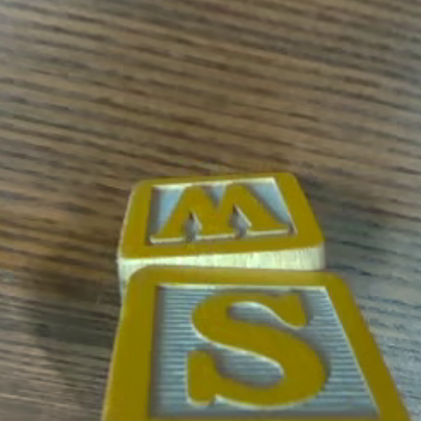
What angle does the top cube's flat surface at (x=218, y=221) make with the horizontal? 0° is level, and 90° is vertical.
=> 84 degrees
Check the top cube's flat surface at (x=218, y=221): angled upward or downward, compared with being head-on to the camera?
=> upward
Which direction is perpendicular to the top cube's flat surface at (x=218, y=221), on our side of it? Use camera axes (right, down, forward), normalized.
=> (-0.07, -0.85, -0.52)
